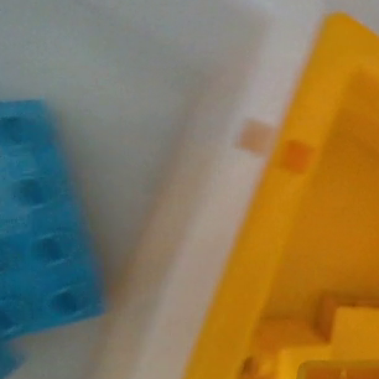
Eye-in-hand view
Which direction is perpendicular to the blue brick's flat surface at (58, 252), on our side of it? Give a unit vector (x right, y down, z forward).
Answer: [0.22, 0.07, -0.97]
